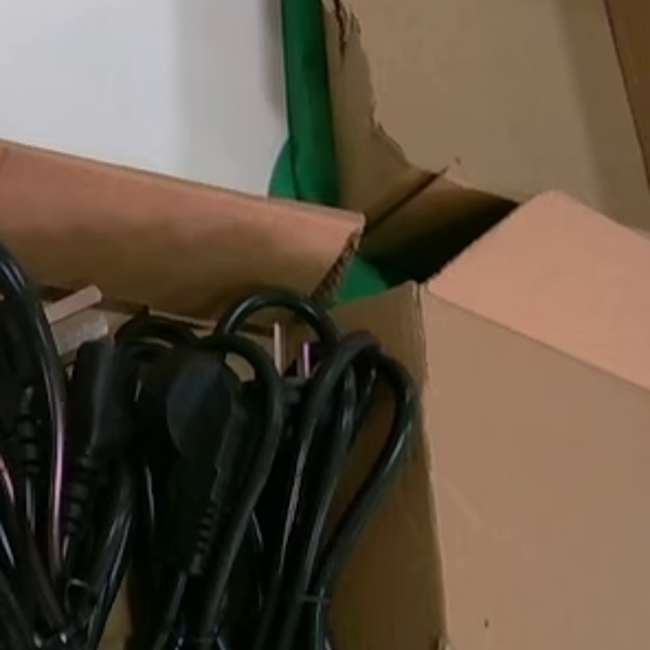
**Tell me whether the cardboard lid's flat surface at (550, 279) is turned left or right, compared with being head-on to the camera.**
Right

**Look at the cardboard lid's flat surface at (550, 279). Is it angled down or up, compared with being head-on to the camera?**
Down

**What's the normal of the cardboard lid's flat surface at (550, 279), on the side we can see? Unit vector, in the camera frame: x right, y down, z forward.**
[0.49, 0.46, -0.74]

